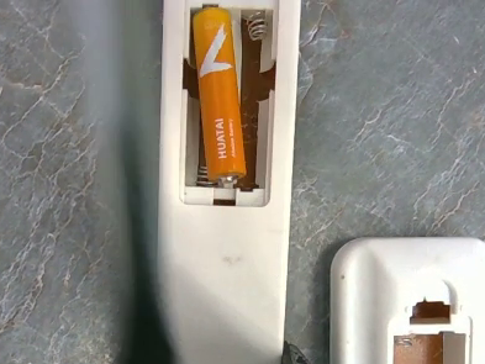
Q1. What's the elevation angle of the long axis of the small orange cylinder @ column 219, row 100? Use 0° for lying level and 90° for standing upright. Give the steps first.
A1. Ends: upper column 209, row 7; lower column 227, row 182
Axis, lower to upper (right, down, forward): x=-0.11, y=-0.97, z=0.20
Up: x=0.11, y=-0.14, z=-0.98
Result: 4 deg

